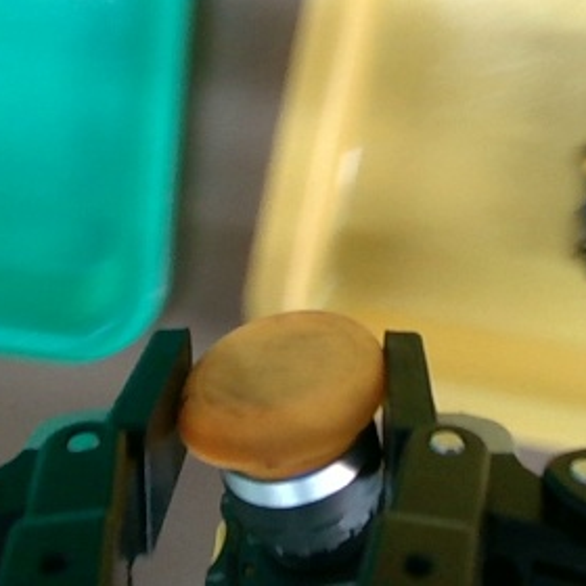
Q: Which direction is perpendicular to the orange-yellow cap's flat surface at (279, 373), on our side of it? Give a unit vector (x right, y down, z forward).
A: [-0.14, -0.82, -0.55]
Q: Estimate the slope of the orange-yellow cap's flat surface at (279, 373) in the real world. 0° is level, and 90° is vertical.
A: 80°
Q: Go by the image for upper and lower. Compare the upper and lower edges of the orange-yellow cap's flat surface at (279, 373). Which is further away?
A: the upper edge
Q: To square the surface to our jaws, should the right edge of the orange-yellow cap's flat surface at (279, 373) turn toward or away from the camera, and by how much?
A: turn it away from the camera by 6°
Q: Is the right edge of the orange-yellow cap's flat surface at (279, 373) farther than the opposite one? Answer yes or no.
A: no
